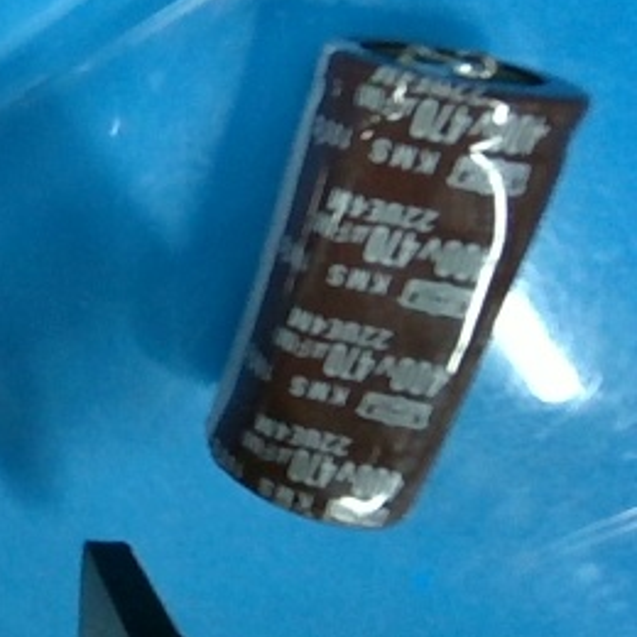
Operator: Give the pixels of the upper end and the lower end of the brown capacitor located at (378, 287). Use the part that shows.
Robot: (468, 50) and (291, 511)
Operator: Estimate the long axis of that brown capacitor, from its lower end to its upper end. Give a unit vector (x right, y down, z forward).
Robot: [0.30, -0.87, -0.39]
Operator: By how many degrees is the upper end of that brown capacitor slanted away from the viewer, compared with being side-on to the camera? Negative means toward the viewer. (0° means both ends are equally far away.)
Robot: -21
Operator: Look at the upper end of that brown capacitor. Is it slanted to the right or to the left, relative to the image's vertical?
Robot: To the right.
